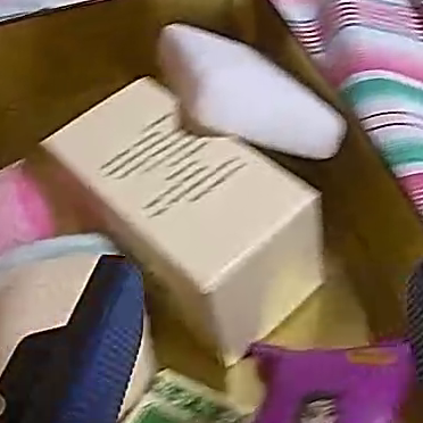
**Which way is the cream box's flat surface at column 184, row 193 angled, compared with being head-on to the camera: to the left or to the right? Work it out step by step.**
Normal (right, down, forward): (-0.13, -0.64, -0.76)
Result: left

